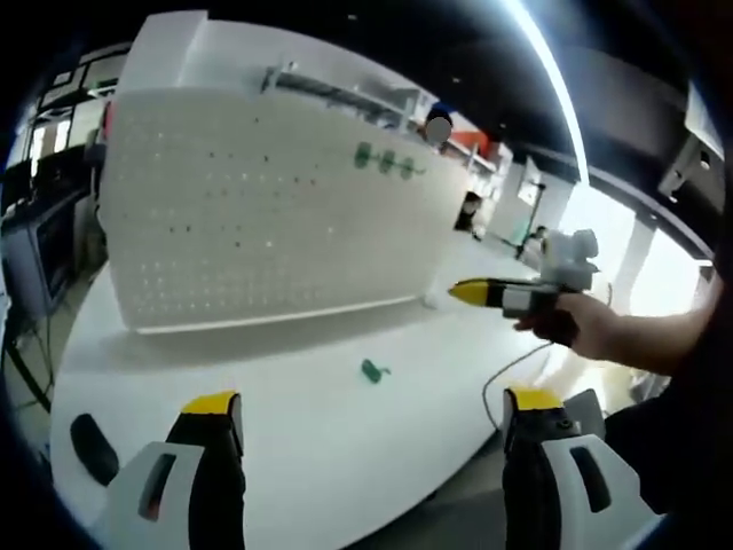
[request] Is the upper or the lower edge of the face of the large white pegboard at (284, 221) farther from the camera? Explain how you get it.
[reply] Normal (right, down, forward): x=0.54, y=0.49, z=-0.68
Result: The lower edge
